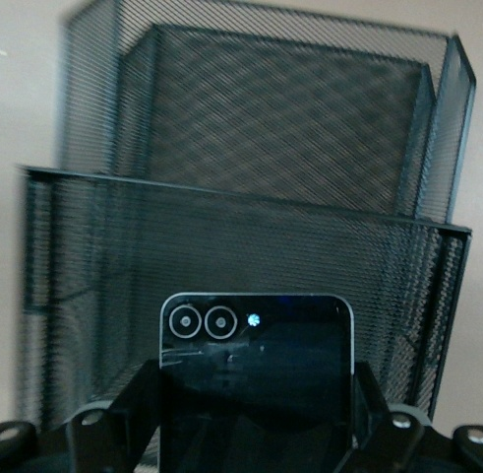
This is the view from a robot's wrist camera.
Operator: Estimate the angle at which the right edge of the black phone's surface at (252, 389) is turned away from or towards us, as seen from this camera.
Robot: 6° towards
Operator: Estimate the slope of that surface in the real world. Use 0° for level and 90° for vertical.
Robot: 9°
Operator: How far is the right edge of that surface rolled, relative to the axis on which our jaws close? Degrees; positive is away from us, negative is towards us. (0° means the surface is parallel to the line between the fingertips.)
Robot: -1
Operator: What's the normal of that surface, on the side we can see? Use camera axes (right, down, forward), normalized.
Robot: x=-0.12, y=-0.03, z=-0.99
